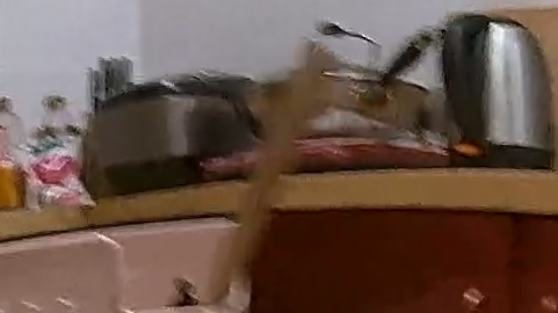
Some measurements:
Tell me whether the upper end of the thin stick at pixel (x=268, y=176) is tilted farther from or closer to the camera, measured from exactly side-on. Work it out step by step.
Ends: upper (x=324, y=46); lower (x=217, y=308)
Axis, lower to upper (right, down, forward): x=0.33, y=-0.86, z=-0.39
Result: Closer to the camera.
